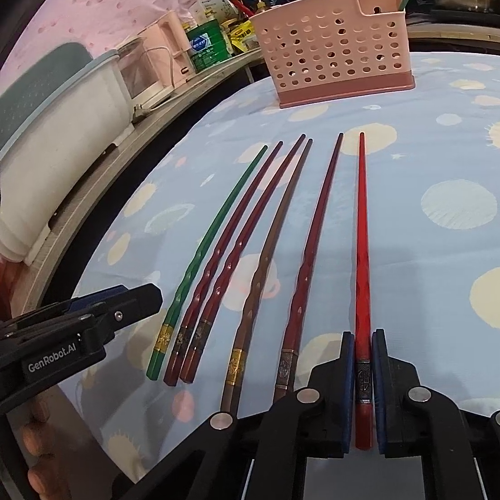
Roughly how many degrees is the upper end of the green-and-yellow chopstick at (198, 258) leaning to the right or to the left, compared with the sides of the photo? right by 27°
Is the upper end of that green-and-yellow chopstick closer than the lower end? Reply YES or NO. NO
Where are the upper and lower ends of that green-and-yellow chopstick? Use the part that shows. (266, 146) and (150, 379)
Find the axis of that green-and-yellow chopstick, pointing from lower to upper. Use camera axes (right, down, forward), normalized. (0.36, -0.80, 0.48)
